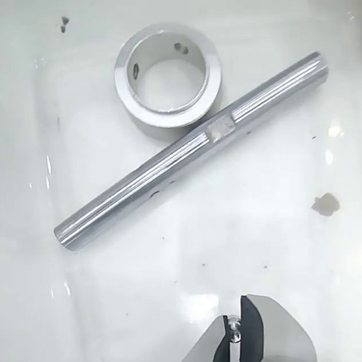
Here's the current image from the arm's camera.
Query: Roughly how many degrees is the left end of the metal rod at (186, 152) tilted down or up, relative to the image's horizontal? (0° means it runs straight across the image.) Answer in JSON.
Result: {"direction": "down", "degrees": 35}
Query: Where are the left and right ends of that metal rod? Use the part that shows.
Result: (62, 244) and (324, 59)
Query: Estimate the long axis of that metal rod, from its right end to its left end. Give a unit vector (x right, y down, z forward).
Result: x=-0.82, y=0.58, z=-0.01
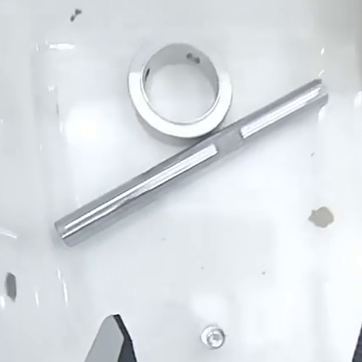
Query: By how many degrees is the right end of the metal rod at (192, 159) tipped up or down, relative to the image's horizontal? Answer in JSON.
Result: {"direction": "up", "degrees": 30}
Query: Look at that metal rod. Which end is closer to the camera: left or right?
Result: The left end
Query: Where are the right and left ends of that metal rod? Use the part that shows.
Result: (324, 86) and (59, 236)
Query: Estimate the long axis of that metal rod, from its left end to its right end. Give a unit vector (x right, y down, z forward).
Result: x=0.86, y=-0.50, z=0.10
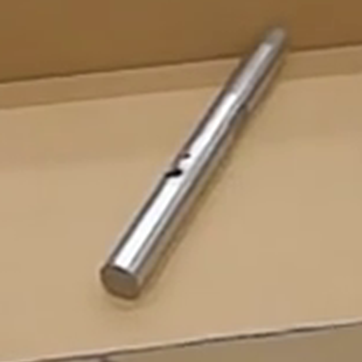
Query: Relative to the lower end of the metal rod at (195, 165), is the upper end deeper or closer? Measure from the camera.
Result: Deeper
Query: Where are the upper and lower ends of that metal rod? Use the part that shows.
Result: (283, 28) and (111, 294)
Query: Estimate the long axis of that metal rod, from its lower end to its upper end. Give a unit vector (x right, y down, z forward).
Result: x=0.36, y=-0.57, z=0.73
